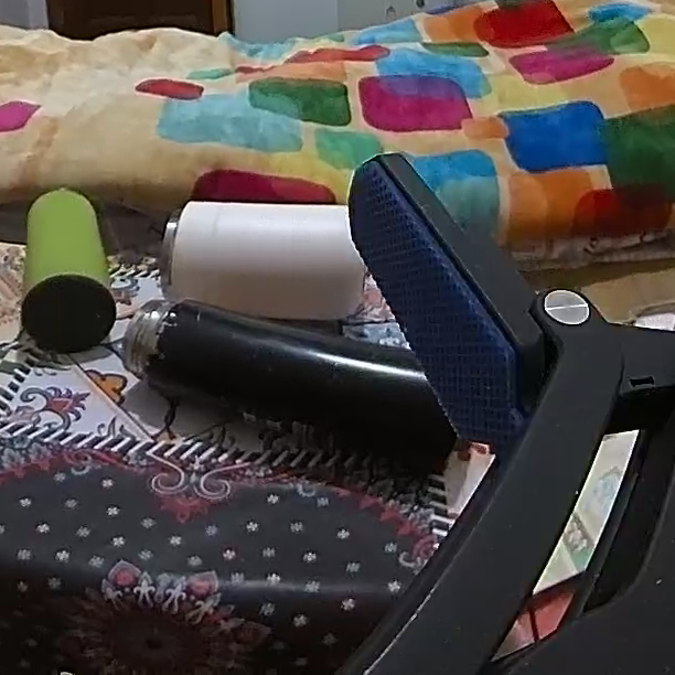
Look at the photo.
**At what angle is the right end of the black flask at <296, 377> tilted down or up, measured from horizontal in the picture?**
17° down.

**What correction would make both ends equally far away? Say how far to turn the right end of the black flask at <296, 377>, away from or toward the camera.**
Turn it 7° away from the camera.

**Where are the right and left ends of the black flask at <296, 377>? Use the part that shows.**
<463, 421> and <132, 319>

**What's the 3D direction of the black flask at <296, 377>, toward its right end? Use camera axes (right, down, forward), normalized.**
[0.95, 0.31, -0.09]

